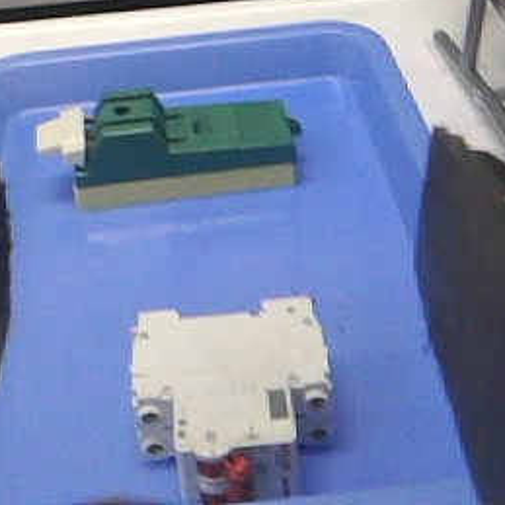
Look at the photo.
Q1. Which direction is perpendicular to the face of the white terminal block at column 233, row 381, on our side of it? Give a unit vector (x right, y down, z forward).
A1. (-0.04, -0.71, -0.70)

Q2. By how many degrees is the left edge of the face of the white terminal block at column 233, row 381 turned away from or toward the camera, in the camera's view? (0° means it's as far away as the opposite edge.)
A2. away by 4°

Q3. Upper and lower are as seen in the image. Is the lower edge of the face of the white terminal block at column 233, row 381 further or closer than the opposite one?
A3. closer

